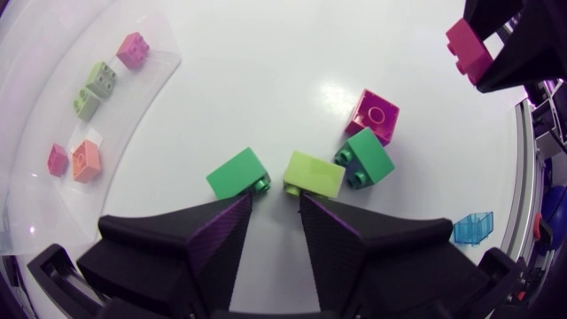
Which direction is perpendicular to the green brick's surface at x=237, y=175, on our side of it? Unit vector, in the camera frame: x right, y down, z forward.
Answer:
x=0.01, y=-0.18, z=-0.98
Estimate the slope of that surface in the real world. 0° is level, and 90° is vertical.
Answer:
4°
